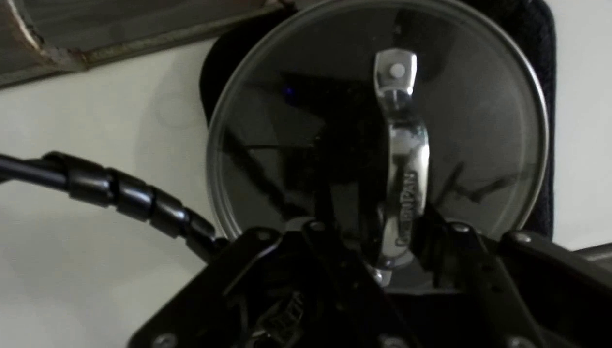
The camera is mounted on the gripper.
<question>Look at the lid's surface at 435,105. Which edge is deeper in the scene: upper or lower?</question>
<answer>Lower.</answer>
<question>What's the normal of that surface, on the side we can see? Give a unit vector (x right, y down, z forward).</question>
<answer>[-0.01, 0.32, -0.95]</answer>
